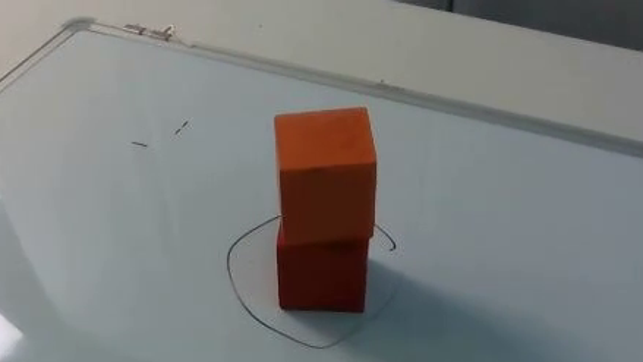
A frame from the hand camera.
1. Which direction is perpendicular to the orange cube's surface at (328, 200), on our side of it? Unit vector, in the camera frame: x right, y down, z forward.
[0.01, 0.58, -0.82]
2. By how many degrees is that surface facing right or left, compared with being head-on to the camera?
1 deg right.
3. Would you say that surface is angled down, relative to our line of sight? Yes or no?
Yes.
